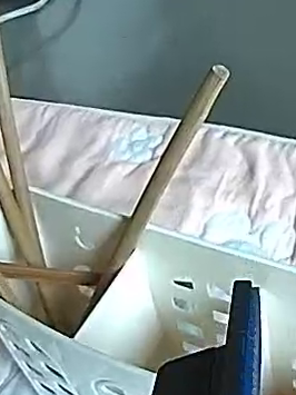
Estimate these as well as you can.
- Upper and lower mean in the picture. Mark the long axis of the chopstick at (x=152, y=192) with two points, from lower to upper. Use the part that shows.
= (x=84, y=318) and (x=223, y=66)
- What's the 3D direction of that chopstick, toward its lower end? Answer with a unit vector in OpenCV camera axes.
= [-0.38, 0.69, 0.61]
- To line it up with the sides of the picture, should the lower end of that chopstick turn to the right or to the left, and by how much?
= turn it 29° right
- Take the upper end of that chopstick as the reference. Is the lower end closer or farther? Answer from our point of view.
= farther
